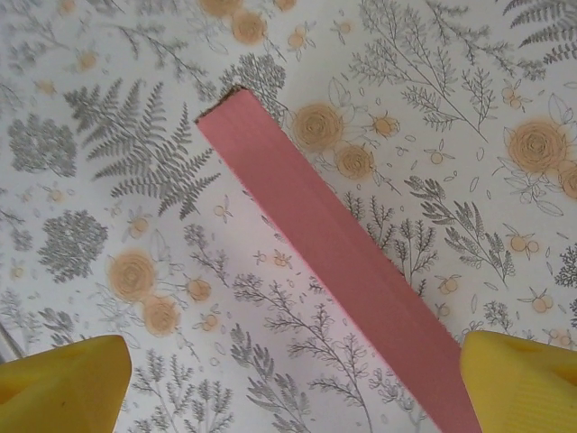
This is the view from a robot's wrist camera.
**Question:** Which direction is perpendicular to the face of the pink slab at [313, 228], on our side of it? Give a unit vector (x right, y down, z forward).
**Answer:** x=-0.02, y=-0.06, z=-1.00

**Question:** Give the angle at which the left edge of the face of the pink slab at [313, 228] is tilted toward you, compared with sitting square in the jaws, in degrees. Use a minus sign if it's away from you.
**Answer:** -1

